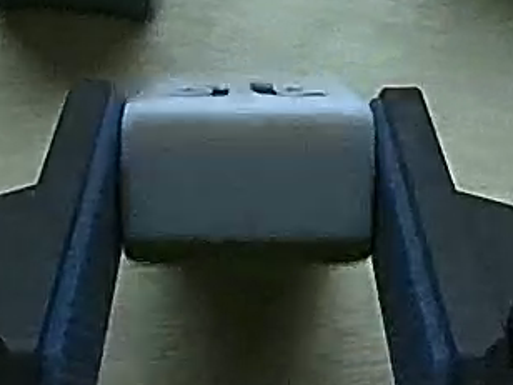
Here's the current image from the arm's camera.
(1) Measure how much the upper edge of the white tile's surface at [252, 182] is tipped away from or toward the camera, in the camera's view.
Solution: away by 2 deg
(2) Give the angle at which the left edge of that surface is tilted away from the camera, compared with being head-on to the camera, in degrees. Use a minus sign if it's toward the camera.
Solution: 0
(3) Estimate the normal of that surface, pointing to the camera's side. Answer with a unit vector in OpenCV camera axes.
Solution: (0.00, -0.03, -1.00)
